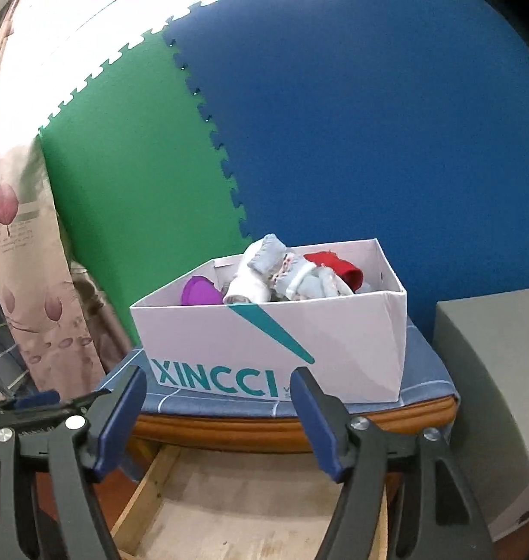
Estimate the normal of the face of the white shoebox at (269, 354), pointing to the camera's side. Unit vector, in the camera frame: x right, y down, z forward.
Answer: x=-0.29, y=0.34, z=-0.90
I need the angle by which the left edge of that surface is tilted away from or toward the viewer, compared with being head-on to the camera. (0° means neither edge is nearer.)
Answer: away by 20°
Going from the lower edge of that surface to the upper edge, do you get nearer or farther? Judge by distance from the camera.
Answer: nearer
